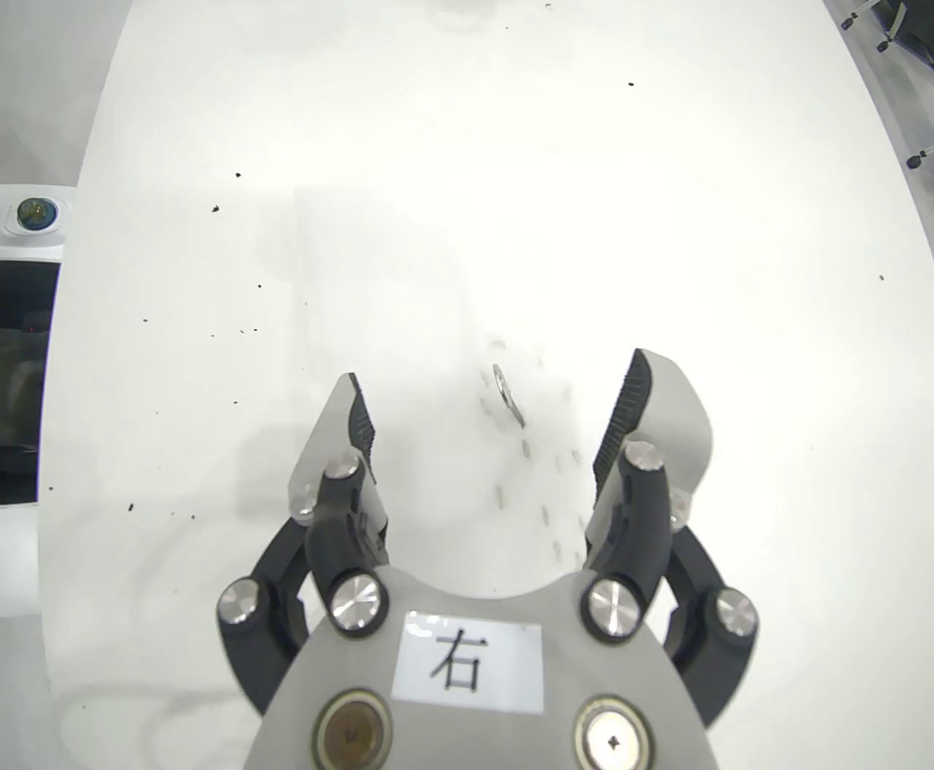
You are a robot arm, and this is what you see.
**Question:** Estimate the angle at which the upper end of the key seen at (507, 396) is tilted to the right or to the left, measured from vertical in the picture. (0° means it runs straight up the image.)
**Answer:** 25 deg to the left.

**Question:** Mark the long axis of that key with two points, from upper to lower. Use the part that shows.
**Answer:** (492, 364) and (523, 429)

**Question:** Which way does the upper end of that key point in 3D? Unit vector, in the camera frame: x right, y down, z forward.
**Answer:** x=-0.42, y=-0.90, z=0.09

